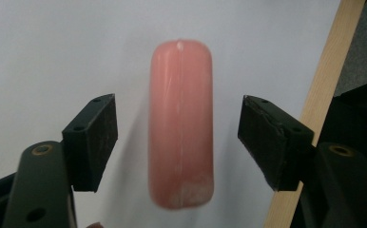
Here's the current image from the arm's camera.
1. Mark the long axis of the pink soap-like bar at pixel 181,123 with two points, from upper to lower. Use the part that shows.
184,40 and 179,209
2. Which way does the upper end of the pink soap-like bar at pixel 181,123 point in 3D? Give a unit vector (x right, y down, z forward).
[0.03, -0.99, 0.10]
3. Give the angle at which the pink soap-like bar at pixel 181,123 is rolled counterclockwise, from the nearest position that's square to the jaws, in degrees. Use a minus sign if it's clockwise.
-2
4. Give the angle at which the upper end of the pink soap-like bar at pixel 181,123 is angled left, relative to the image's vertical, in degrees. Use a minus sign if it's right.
-2
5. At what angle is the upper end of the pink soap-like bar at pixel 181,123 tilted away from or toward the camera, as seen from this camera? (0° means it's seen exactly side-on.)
Away from the camera by 4°
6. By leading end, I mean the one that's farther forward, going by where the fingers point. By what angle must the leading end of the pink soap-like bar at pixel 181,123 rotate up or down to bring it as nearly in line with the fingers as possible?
Turn it down by 67°
